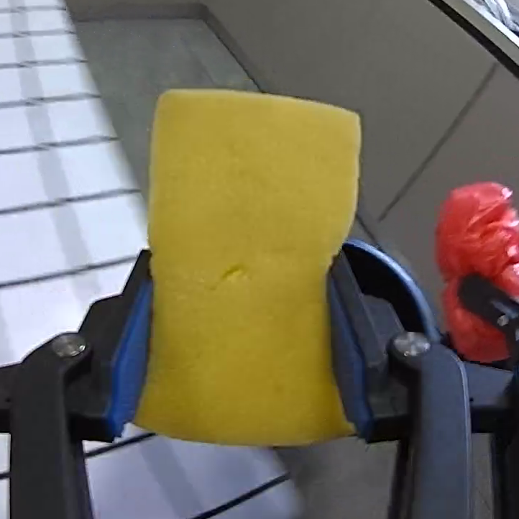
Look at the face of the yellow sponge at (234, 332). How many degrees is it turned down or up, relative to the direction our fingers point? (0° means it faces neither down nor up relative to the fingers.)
37° up
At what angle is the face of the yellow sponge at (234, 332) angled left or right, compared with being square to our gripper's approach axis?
2° left
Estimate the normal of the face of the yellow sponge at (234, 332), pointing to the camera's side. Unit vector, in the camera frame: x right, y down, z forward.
(0.03, -0.12, -0.99)
